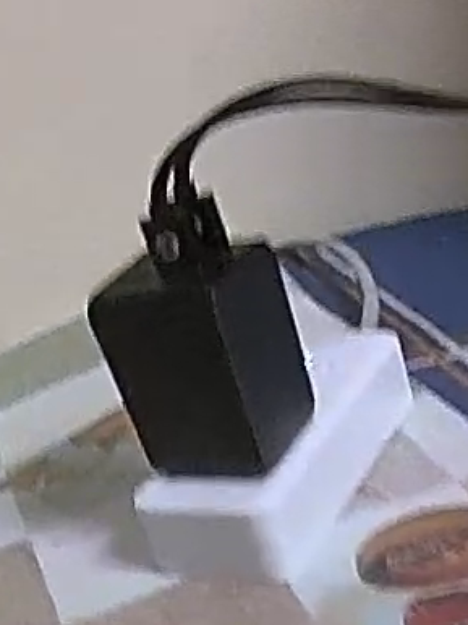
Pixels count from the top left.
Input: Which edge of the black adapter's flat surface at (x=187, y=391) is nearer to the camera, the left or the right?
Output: Right.
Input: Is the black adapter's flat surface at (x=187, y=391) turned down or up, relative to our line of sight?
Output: Down.
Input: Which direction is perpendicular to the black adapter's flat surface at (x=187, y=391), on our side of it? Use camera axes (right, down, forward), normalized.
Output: (-0.34, 0.46, -0.82)
